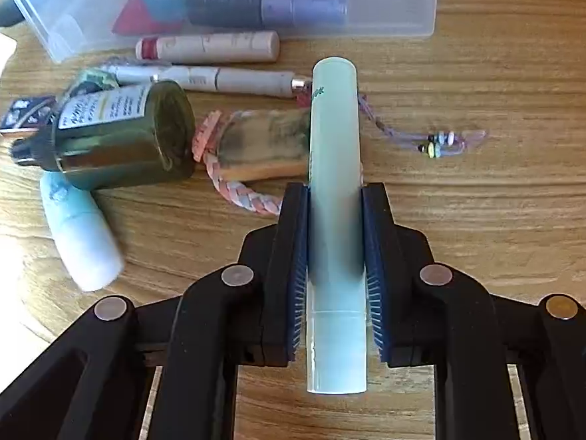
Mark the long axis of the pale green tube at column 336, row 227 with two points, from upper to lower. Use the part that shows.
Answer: column 335, row 58 and column 336, row 393
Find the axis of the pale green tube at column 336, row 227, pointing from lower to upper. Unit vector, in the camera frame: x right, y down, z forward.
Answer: x=0.04, y=-0.96, z=0.27
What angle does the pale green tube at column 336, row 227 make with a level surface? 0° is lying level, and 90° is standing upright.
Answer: 10 deg.
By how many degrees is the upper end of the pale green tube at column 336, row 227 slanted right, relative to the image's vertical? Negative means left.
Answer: 0
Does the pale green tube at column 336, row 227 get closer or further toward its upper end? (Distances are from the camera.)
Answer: Further.
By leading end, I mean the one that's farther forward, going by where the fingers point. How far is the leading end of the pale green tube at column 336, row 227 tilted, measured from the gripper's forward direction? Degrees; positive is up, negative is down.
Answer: 42
